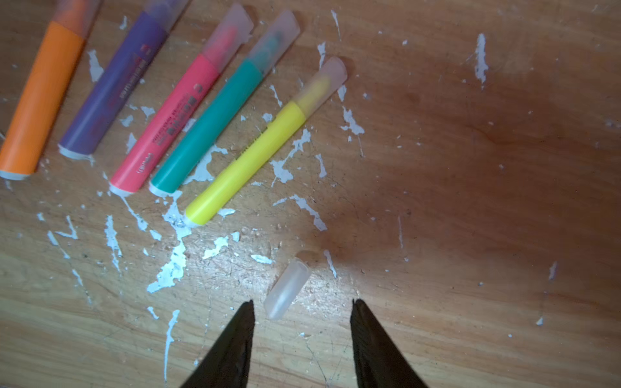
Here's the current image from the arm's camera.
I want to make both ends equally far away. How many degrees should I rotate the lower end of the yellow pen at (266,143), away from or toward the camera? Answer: Turn it 3° toward the camera.
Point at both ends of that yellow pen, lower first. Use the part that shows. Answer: (190,222) and (343,64)
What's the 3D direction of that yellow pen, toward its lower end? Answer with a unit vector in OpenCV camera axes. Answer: (-0.73, 0.68, 0.04)
